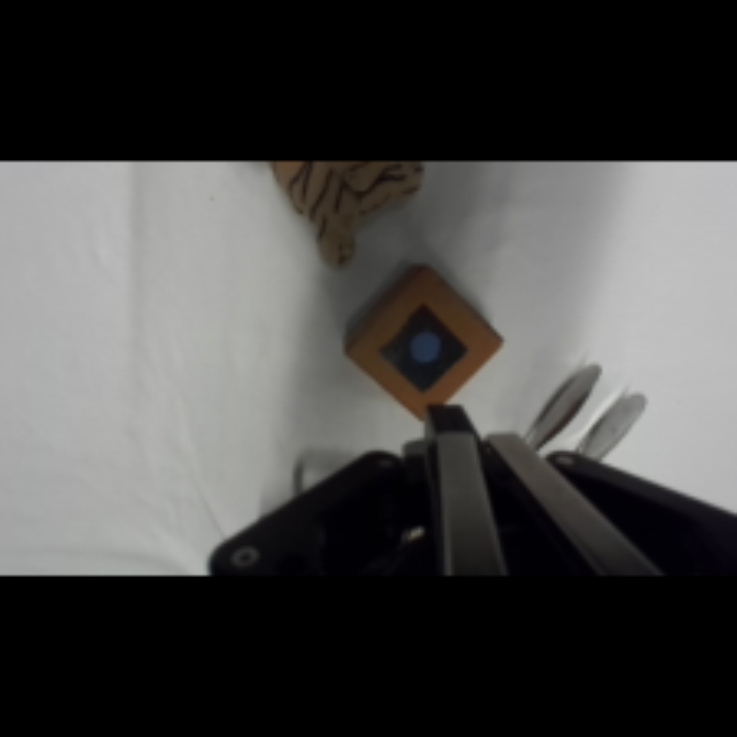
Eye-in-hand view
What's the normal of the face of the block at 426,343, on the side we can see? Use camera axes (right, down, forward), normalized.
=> (0.07, 0.24, -0.97)
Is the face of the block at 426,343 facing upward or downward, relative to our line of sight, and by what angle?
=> down by 10 degrees
